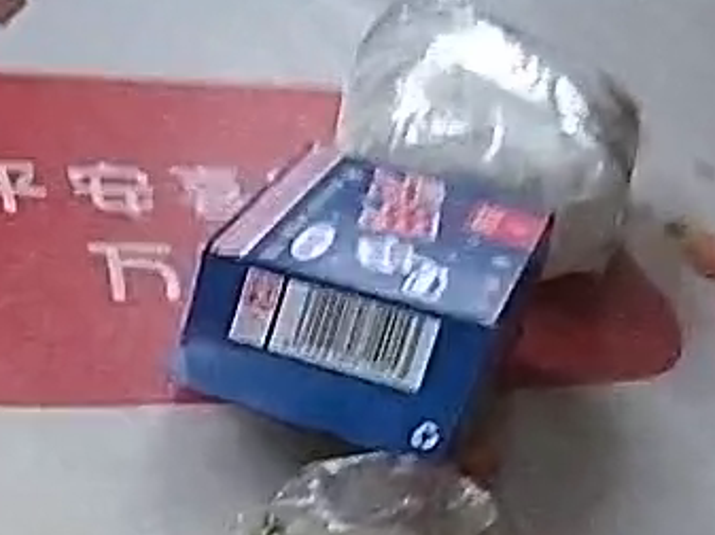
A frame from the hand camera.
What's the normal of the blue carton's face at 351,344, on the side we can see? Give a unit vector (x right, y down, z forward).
(-0.16, -0.29, -0.94)
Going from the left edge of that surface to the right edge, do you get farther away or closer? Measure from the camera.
closer
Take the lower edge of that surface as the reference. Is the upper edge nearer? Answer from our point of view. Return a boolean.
false
